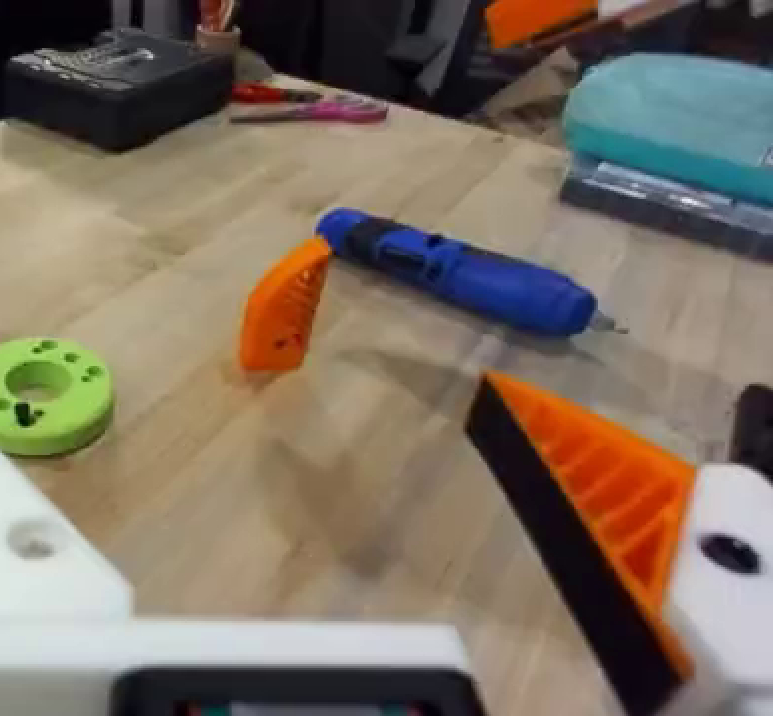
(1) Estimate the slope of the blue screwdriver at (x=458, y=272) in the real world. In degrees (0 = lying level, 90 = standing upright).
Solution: 2°
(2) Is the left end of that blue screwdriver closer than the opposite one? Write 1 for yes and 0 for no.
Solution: 0
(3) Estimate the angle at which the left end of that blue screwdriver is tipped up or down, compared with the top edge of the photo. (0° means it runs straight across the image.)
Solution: 20° up
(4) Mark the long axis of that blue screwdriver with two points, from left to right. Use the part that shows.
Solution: (x=319, y=223) and (x=618, y=329)
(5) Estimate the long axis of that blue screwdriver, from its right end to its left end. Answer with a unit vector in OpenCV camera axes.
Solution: x=-0.88, y=-0.41, z=0.23
